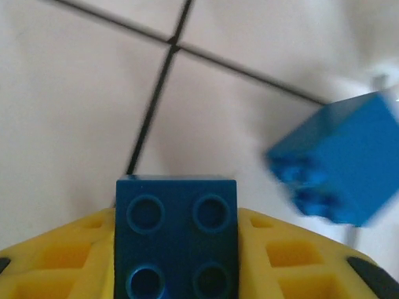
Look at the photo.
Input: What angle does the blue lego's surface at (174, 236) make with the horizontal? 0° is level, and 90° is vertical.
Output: 12°
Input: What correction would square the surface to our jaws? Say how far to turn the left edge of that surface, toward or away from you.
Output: turn it 1° away from me
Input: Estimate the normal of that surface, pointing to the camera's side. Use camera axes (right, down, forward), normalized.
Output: (0.12, -0.17, -0.98)
